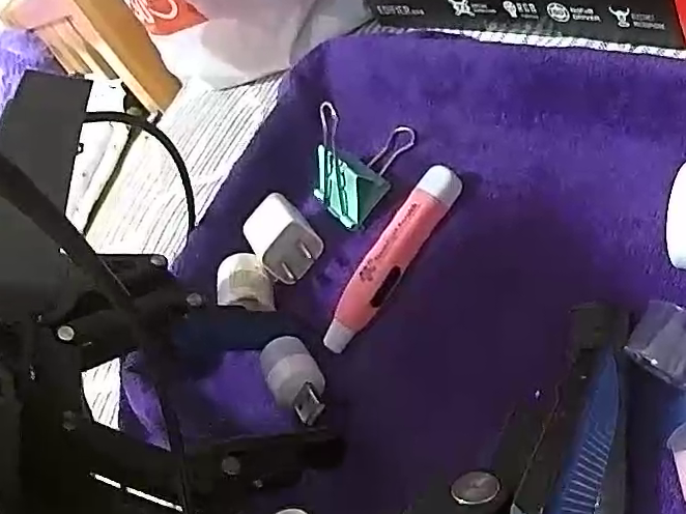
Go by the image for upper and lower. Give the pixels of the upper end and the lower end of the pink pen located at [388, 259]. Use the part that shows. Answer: [452, 171] and [329, 350]
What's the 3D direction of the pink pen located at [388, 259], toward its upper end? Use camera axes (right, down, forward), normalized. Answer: (0.60, -0.80, 0.01)
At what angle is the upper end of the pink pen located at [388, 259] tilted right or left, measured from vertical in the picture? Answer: 35° right
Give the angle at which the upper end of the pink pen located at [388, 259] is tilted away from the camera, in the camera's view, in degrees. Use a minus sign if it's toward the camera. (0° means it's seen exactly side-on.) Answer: 3
